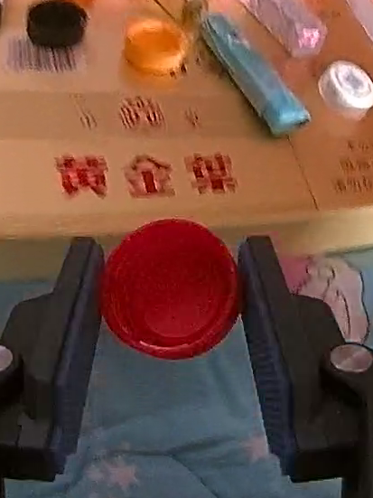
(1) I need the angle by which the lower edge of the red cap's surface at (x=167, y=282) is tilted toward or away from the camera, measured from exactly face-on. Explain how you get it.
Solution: Normal (right, down, forward): (-0.04, -0.06, -1.00)
Result: 0 degrees
